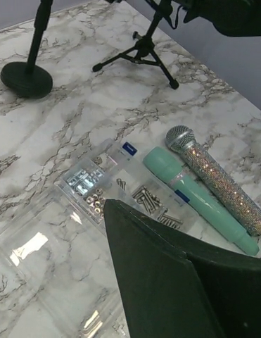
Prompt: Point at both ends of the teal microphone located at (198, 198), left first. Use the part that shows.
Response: (149, 152) and (257, 253)

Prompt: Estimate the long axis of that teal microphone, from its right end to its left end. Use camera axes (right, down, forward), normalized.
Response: (-0.70, -0.71, 0.02)

